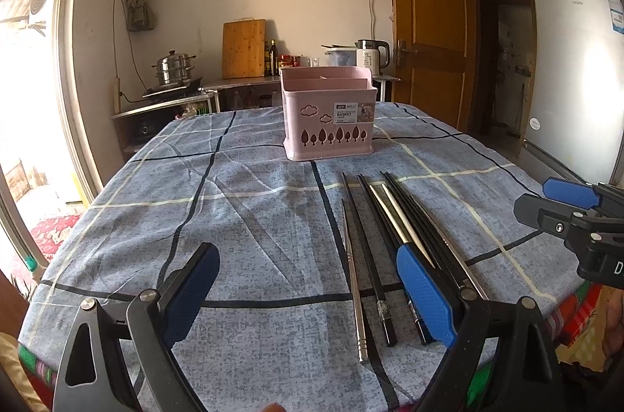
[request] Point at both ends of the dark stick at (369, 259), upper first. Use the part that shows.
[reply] (342, 173) and (393, 345)
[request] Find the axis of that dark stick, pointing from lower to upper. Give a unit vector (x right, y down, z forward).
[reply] x=-0.06, y=-0.61, z=0.79
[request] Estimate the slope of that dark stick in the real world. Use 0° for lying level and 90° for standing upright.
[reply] 1 degree
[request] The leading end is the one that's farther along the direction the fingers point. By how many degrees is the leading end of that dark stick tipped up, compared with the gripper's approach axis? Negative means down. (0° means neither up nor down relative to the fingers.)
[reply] 15
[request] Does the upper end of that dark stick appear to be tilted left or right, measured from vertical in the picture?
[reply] left
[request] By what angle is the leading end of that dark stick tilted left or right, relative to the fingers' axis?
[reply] 2 degrees left
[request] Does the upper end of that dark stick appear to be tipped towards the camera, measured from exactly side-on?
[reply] no
